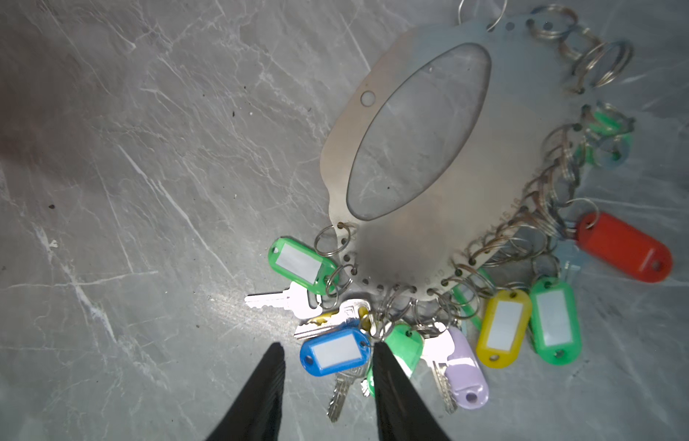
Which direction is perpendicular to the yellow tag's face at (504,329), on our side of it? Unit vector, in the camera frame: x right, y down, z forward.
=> x=-0.12, y=0.19, z=-0.97
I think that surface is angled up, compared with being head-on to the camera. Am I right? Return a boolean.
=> false
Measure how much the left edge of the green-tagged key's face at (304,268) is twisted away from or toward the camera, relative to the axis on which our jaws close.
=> away by 4°
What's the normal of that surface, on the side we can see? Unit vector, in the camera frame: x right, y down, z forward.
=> x=0.01, y=-0.01, z=-1.00
